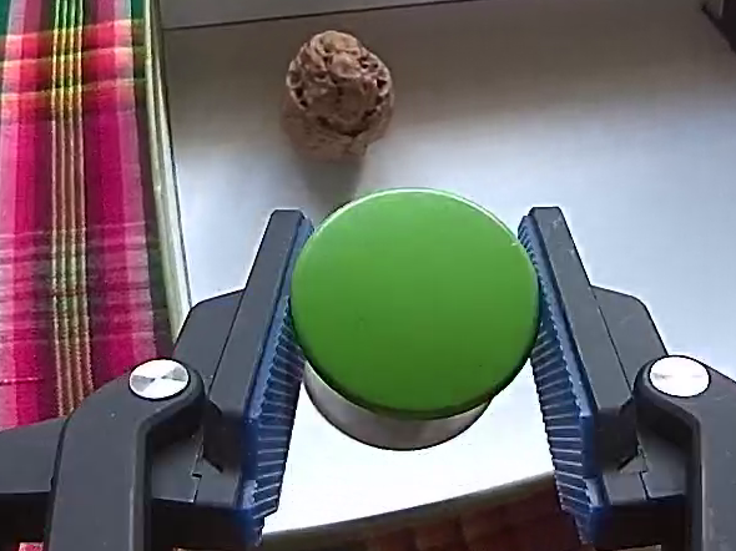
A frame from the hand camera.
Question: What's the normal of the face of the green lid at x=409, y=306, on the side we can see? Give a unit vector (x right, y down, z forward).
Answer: (-0.04, -0.36, -0.93)

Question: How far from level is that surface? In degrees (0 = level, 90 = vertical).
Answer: 9°

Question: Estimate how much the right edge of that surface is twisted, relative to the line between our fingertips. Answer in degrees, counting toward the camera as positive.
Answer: 0

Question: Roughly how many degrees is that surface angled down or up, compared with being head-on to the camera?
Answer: up by 19°

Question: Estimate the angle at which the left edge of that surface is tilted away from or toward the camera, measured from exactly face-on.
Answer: 0°

